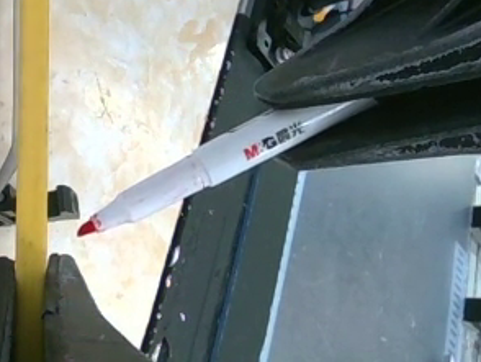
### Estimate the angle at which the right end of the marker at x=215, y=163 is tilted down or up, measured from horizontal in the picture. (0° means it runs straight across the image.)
Up by 26 degrees.

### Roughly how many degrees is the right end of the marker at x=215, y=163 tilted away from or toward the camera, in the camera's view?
Away by 6 degrees.

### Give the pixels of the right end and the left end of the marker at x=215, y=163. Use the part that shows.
x=367, y=89 and x=77, y=231

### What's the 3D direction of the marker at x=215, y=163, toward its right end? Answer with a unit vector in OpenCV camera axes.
[0.89, -0.44, 0.12]

